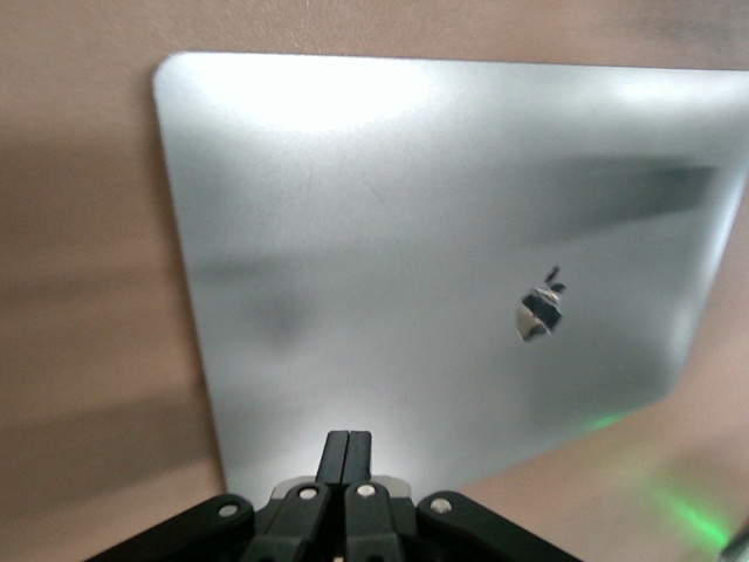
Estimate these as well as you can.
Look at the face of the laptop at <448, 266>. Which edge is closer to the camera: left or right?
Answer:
left
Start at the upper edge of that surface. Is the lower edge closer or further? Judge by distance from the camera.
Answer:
further
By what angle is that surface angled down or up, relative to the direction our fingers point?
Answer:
down by 19°
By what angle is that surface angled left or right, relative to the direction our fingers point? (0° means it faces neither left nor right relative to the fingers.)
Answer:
right by 27°
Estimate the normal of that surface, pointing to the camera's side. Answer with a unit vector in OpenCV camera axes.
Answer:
x=0.44, y=0.35, z=-0.83
